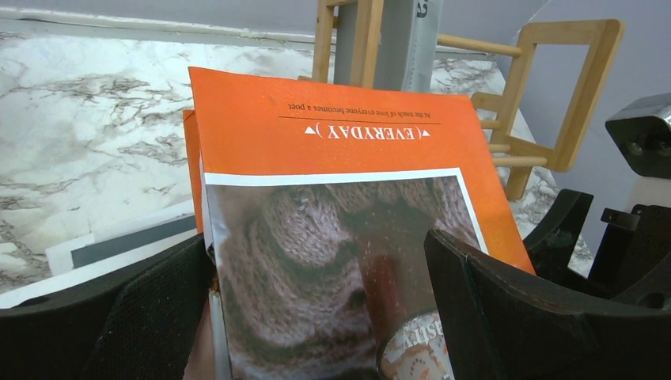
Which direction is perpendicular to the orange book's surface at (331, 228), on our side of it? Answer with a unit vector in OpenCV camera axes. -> (0.44, -0.35, -0.82)
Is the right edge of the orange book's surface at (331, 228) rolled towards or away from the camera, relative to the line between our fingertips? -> away
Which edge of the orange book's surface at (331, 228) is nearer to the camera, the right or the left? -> left
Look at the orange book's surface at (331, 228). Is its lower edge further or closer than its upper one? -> closer
